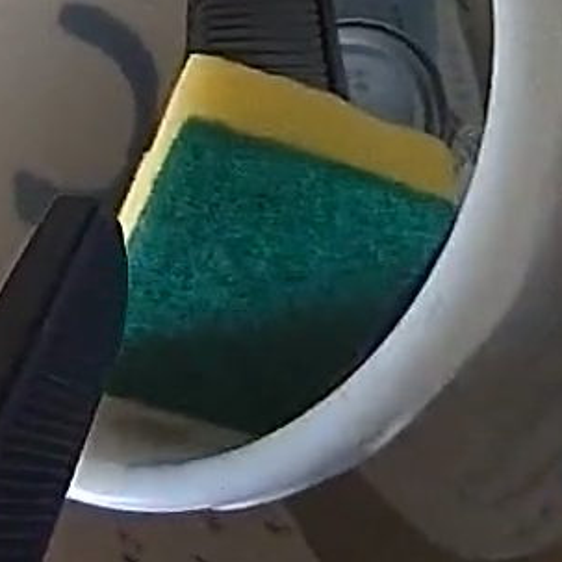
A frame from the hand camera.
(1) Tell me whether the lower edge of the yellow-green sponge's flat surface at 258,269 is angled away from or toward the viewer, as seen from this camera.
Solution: Away
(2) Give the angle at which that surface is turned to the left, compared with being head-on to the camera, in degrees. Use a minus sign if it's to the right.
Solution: 5
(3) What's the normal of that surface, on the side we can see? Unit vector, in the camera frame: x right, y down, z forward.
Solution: (-0.06, 0.62, -0.78)
